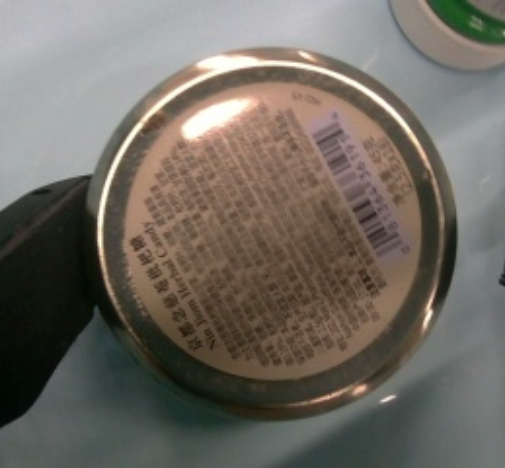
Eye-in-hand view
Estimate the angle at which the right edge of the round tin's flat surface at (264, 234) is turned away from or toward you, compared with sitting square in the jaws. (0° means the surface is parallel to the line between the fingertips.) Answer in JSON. {"direction": "away", "degrees": 5}
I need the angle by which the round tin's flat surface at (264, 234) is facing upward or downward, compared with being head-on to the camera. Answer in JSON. {"direction": "none", "degrees": 0}
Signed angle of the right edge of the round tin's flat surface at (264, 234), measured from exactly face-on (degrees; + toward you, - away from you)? -4
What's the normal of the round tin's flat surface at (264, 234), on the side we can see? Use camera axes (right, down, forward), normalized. [0.03, 0.00, -1.00]
